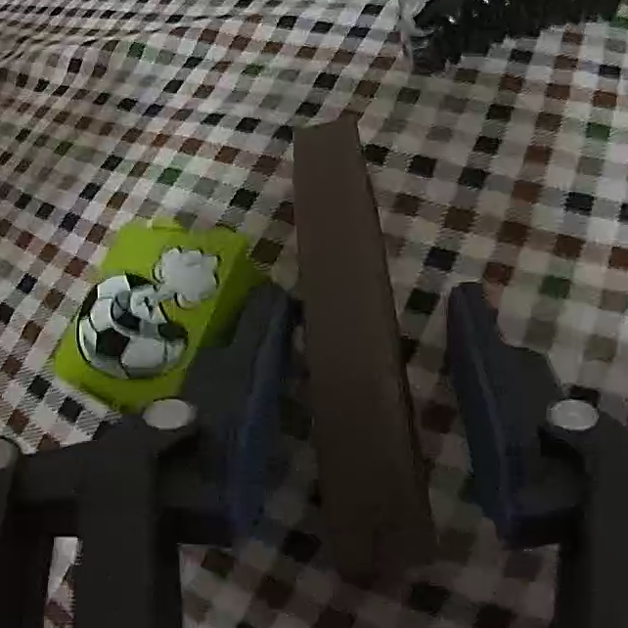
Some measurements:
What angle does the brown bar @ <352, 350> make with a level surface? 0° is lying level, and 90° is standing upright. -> 2°
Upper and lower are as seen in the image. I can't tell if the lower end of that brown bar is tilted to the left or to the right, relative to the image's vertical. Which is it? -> Right
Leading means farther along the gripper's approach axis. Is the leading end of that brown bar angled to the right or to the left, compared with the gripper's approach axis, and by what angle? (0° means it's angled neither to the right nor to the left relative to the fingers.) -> Left by 9°
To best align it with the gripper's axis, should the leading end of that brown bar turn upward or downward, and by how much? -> Turn it down by 34°
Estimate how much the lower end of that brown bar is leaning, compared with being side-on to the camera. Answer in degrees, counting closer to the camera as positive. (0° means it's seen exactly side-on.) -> 24
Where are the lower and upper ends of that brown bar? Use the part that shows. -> <387, 577> and <322, 119>
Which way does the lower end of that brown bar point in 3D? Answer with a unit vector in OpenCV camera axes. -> [0.09, 0.91, -0.41]
